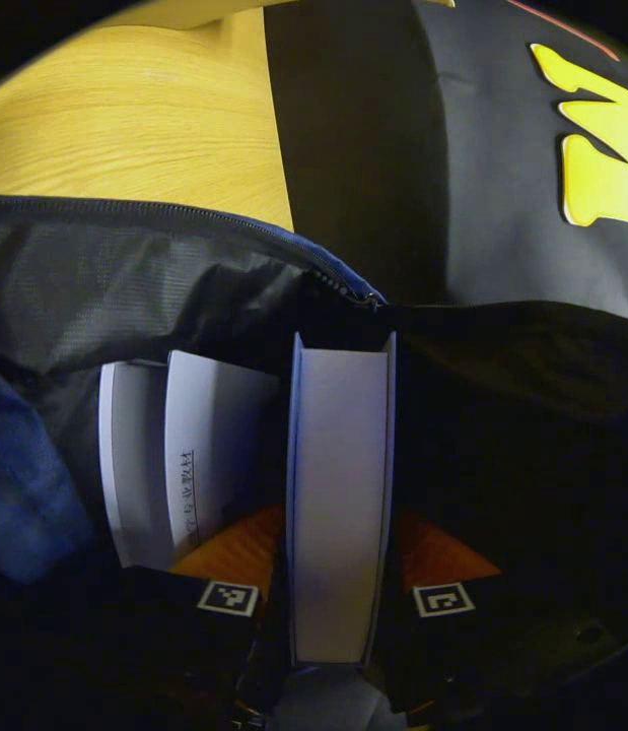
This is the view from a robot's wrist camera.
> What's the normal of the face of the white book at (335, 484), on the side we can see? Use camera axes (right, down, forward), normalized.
x=-0.15, y=-0.21, z=-0.97
